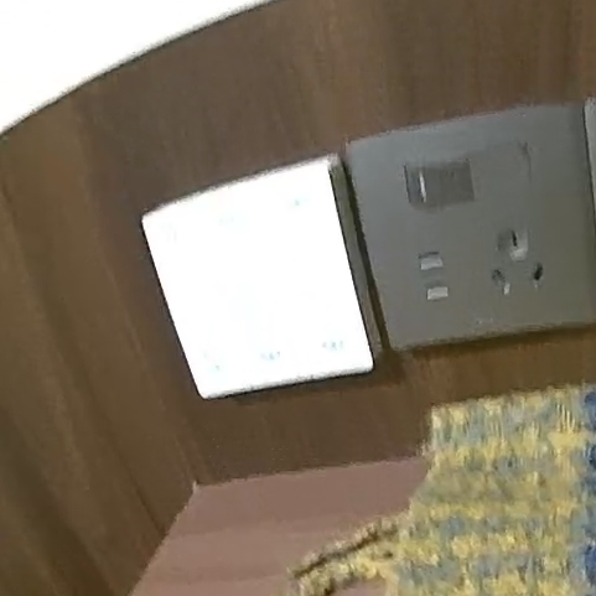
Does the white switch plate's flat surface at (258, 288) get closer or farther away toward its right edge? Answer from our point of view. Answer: Closer.
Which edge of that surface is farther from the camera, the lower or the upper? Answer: The lower edge.
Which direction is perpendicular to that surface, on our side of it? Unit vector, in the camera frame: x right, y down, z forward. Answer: [-0.38, 0.36, -0.85]
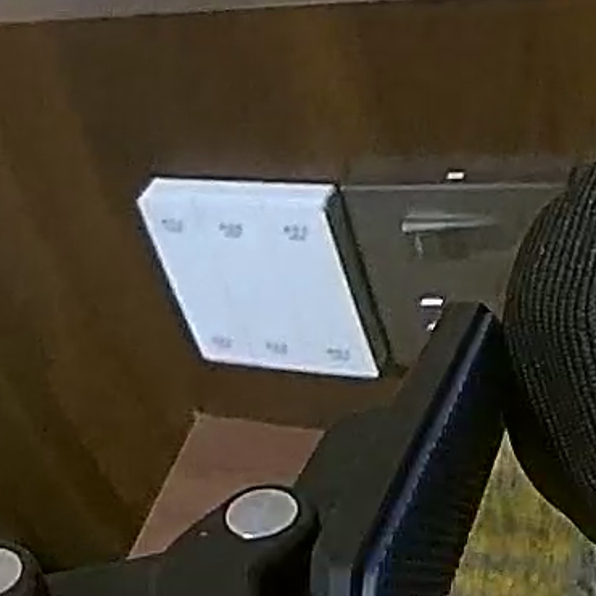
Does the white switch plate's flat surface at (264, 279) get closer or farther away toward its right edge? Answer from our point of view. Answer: Closer.
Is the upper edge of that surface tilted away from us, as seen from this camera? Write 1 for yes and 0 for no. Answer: 0
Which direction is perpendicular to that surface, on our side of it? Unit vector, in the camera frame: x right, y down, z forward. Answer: [-0.39, 0.65, -0.66]
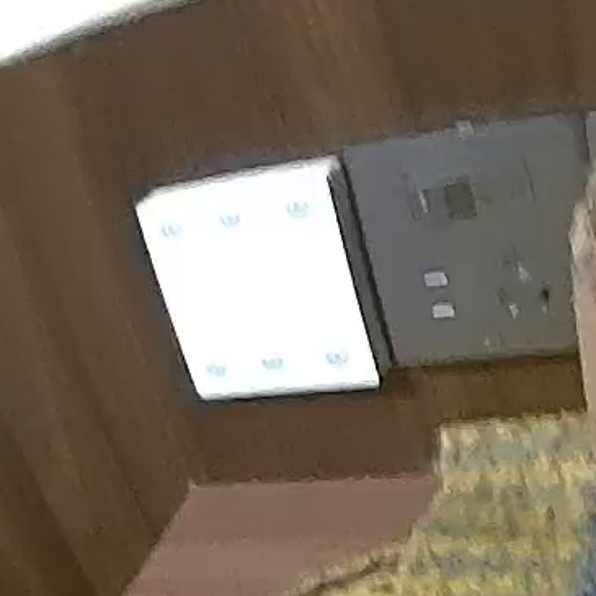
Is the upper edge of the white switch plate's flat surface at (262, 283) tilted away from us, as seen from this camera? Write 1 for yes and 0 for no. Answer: 0
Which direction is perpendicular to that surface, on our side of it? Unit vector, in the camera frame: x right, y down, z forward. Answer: [-0.40, 0.45, -0.80]
